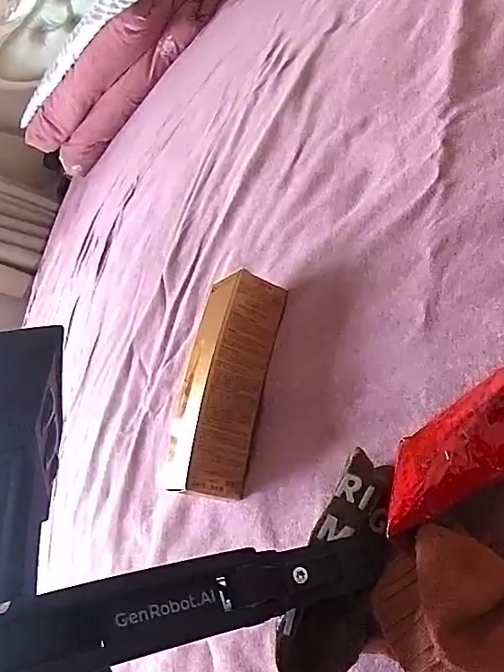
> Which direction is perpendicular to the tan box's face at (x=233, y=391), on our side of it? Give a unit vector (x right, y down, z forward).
x=0.49, y=-0.18, z=-0.85
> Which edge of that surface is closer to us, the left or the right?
left
